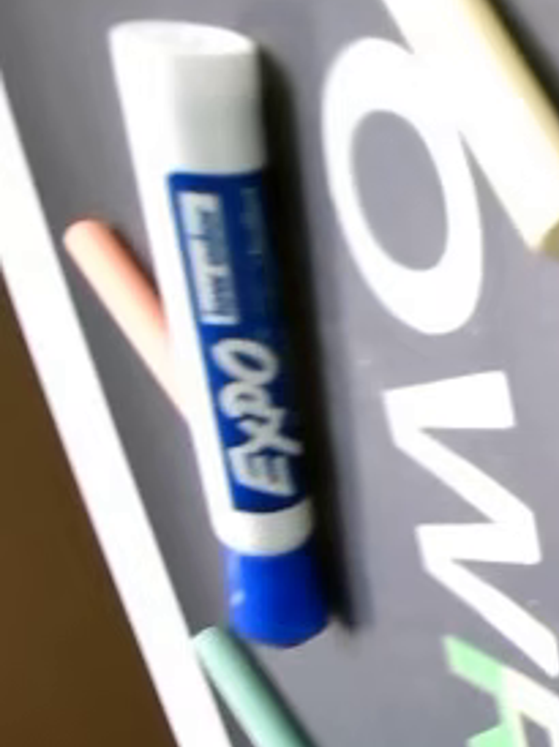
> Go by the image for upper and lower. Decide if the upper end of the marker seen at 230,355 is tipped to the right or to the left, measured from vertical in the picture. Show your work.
Ends: upper 179,22; lower 283,646
Result: Left
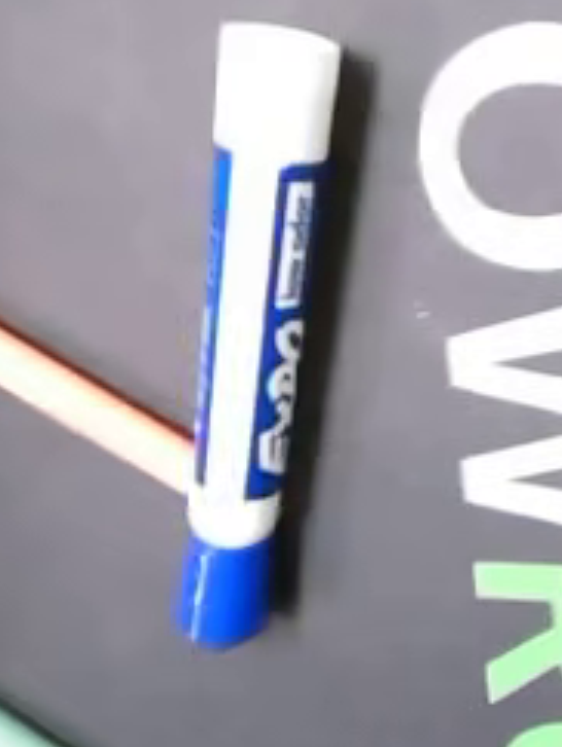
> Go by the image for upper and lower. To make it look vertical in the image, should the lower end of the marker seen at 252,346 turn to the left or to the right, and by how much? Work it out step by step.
Ends: lower 218,647; upper 286,27
Result: Turn it right by 6 deg
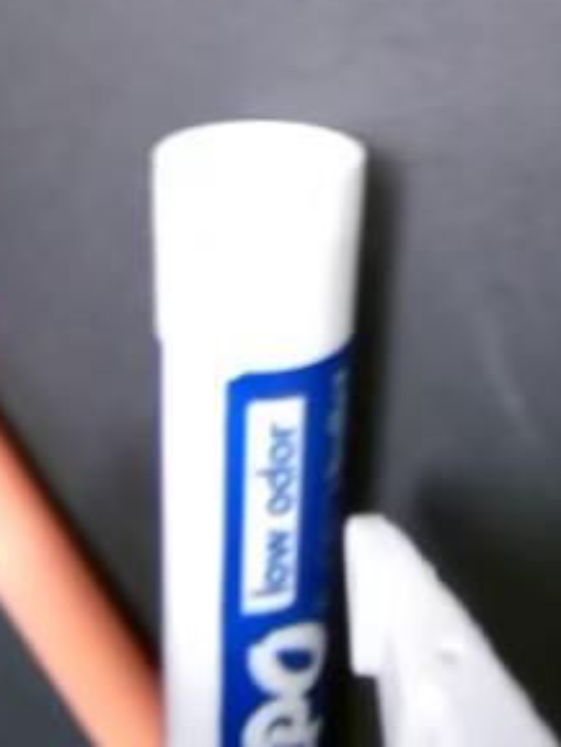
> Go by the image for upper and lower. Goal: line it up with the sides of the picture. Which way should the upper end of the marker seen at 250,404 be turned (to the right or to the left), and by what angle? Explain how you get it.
Ends: upper 245,122; lower 255,746
Result: Turn it right by 1 deg
